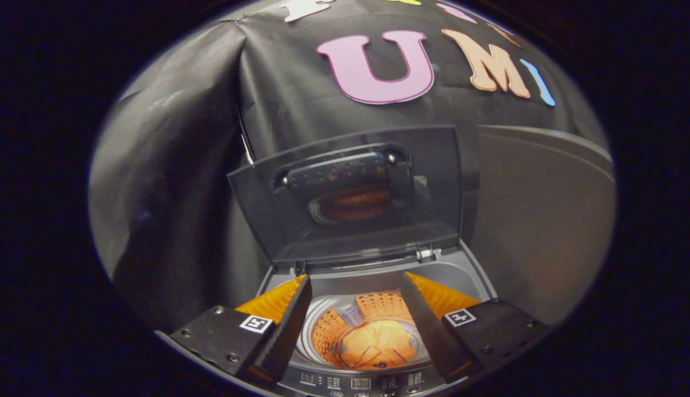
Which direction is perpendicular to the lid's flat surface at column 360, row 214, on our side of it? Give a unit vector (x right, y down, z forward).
x=-0.10, y=0.32, z=-0.94
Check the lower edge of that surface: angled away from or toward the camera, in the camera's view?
away from the camera
